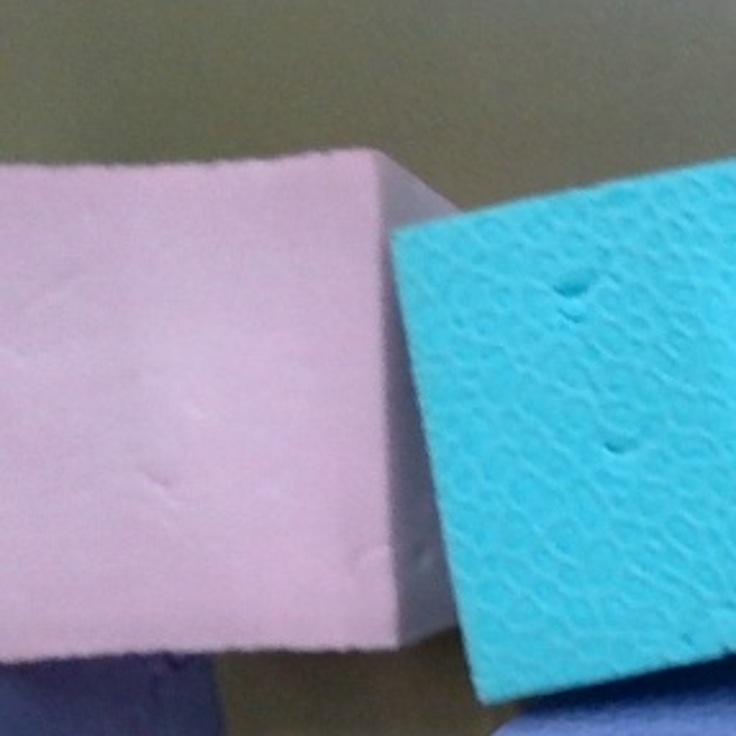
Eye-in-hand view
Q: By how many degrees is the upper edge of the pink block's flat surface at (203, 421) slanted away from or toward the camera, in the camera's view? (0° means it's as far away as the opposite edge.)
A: Away by 3 deg.
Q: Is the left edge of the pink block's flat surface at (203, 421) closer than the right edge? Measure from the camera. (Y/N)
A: N
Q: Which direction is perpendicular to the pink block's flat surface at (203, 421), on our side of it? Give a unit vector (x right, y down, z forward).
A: (-0.37, -0.10, -0.92)
